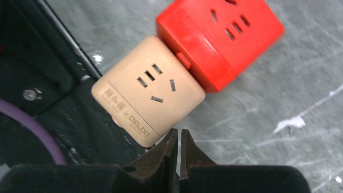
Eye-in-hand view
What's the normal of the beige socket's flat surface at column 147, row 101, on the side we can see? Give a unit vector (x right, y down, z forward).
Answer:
[0.00, 0.07, -1.00]
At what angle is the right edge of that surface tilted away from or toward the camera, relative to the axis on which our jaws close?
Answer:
away by 5°
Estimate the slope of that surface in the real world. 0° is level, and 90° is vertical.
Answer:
4°
